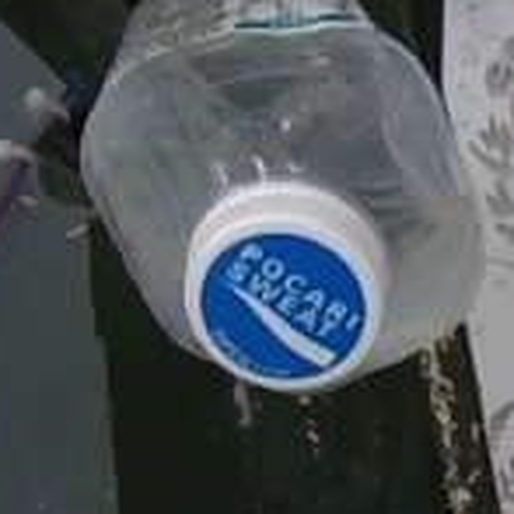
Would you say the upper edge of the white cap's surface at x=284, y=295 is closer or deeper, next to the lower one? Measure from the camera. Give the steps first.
Normal (right, down, forward): x=-0.07, y=0.26, z=-0.96
Result: closer
